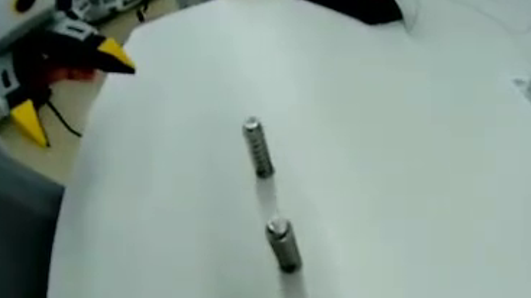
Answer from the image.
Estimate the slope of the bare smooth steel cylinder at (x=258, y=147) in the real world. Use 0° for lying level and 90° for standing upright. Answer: 89°
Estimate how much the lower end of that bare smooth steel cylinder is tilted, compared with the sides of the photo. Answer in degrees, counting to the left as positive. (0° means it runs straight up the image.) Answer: -16
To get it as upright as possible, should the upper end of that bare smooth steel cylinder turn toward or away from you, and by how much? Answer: turn it 1° toward me
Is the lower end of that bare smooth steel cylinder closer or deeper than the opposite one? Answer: deeper
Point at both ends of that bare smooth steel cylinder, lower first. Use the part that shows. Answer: (x=267, y=177) and (x=249, y=117)
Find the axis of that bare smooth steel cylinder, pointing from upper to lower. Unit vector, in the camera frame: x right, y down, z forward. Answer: (0.19, 0.68, 0.71)
